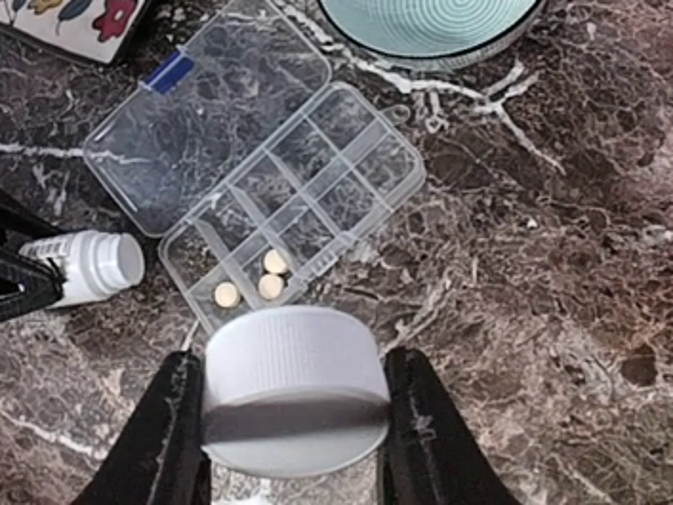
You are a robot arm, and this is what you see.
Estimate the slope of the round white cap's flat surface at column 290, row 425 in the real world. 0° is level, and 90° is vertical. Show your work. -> Normal (right, down, forward): x=0.15, y=0.69, z=-0.71
Up: x=-0.34, y=-0.17, z=-0.93
Result: 61 degrees
